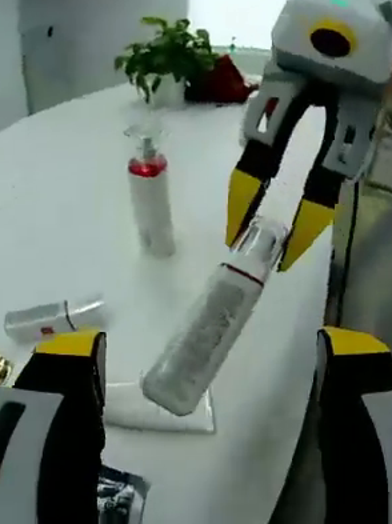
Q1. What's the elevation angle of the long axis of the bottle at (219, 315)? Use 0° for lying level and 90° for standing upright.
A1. 17°

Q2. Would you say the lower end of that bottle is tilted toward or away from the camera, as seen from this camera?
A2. toward

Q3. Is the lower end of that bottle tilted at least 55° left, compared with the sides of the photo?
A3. no

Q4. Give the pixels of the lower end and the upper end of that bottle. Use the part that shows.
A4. (162, 406) and (271, 219)

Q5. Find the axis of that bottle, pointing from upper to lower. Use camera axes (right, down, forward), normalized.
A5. (-0.51, 0.78, -0.35)

